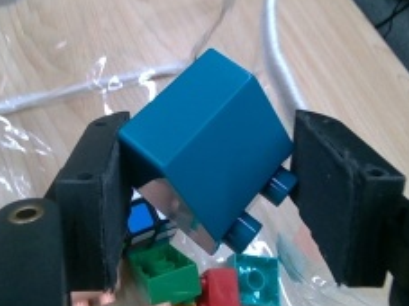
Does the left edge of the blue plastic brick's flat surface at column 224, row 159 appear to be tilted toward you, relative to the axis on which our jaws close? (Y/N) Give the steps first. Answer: Normal (right, down, forward): x=0.55, y=0.20, z=-0.81
Line between the fingertips: x=1.00, y=0.00, z=0.07
Result: Y
